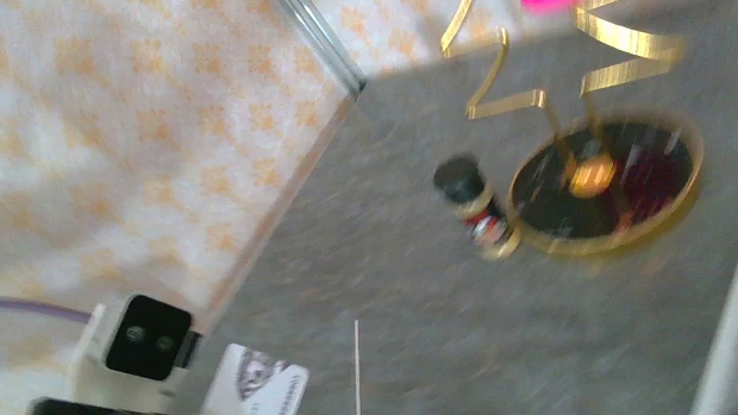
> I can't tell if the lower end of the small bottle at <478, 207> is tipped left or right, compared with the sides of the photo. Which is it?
Right.
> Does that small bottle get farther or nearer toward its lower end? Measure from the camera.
Farther.
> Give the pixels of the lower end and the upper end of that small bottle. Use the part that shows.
<507, 255> and <449, 159>
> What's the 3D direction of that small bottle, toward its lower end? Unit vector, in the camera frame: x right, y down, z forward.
(0.55, 0.67, 0.50)
